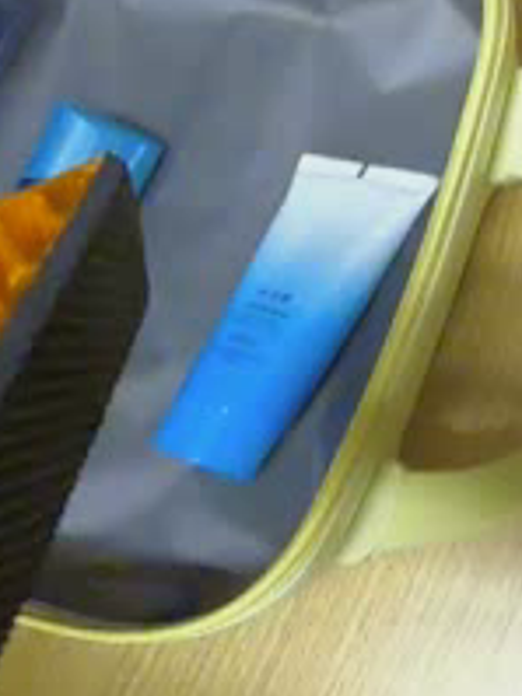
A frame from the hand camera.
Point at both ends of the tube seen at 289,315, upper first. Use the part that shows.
375,154 and 199,472
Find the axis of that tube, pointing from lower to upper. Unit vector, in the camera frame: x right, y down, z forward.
x=0.42, y=-0.91, z=0.05
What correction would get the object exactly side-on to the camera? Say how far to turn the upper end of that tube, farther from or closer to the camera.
turn it 5° closer to the camera
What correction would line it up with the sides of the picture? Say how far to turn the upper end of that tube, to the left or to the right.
turn it 29° to the left
